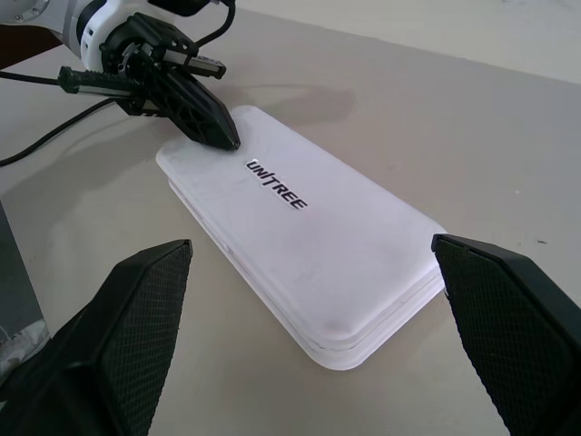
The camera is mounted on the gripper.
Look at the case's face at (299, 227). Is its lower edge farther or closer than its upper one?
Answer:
Closer
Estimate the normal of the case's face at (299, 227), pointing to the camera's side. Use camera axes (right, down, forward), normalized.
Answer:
x=-0.16, y=-0.68, z=-0.71
